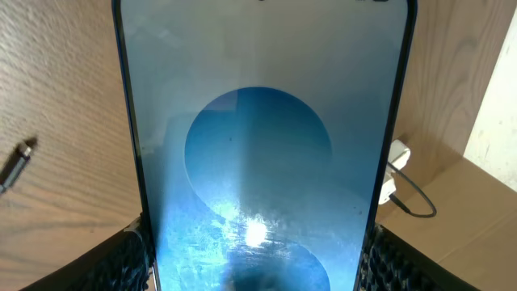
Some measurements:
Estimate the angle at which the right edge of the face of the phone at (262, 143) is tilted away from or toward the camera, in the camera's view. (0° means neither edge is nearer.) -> 0°
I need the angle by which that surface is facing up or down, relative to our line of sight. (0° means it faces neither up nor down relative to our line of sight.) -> 19° down
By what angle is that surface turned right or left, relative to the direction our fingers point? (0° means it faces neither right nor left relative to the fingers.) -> 1° left
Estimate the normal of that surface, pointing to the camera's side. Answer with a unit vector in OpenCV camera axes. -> x=-0.02, y=0.33, z=-0.94
